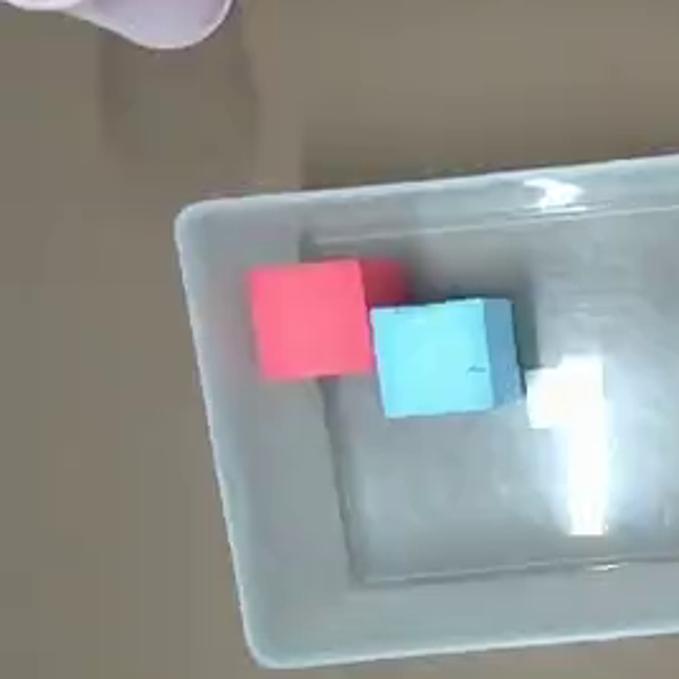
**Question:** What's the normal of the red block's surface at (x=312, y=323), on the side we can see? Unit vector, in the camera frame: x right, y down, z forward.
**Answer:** x=-0.38, y=0.05, z=-0.92

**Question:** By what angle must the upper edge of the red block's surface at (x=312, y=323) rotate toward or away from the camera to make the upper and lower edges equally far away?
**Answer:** Turn it away from the camera by 2 degrees

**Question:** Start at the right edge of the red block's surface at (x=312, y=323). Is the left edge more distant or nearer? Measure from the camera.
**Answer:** More distant

